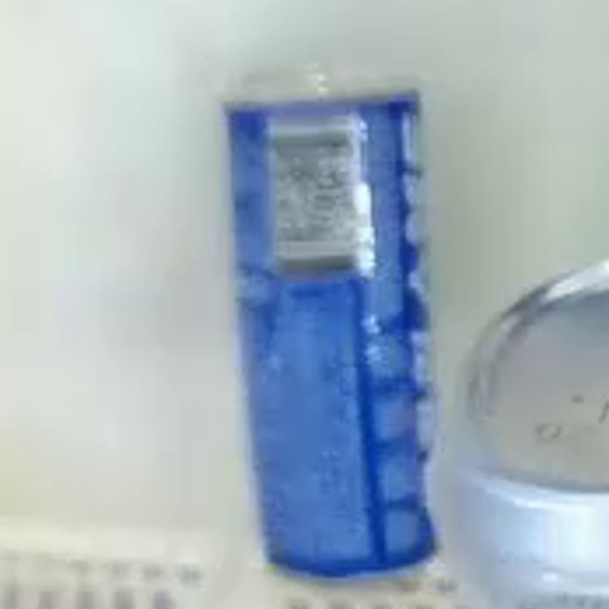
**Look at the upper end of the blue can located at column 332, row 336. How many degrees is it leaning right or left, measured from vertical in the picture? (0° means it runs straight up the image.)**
left by 3 degrees

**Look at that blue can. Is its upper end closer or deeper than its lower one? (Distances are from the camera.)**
closer

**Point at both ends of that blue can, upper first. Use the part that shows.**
column 325, row 94 and column 349, row 578

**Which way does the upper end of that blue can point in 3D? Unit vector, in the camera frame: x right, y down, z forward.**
[-0.05, -0.95, -0.32]

